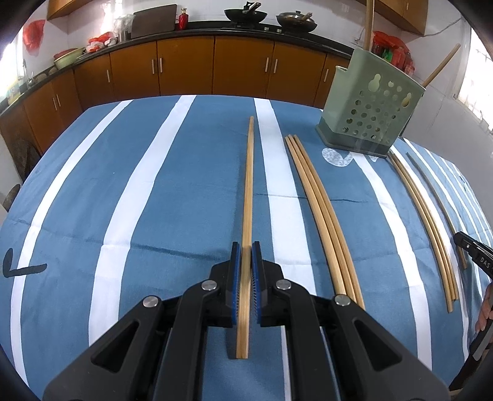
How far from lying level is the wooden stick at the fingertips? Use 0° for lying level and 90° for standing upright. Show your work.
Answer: Ends: lower 241,358; upper 251,116
Axis, upper to lower (right, down, forward): x=-0.03, y=0.77, z=-0.63
Up: x=0.11, y=-0.63, z=-0.77
Result: 0 deg
